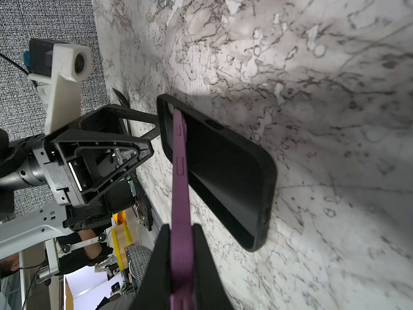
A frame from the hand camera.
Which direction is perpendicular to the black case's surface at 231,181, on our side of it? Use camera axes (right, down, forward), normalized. (-0.81, 0.35, -0.47)
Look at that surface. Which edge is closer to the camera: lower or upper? The upper edge.
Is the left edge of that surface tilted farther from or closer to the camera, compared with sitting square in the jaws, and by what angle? 60° farther from the camera.
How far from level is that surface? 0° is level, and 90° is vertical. 4°.
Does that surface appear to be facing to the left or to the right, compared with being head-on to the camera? To the left.
